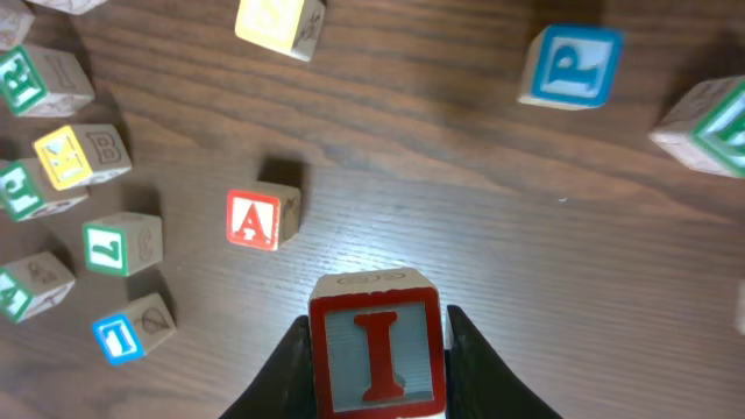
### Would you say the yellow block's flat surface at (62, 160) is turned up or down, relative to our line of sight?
Down.

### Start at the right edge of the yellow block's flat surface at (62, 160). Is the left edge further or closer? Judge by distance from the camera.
Further.

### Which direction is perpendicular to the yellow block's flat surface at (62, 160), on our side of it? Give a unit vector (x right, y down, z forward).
[-0.19, 0.21, -0.96]

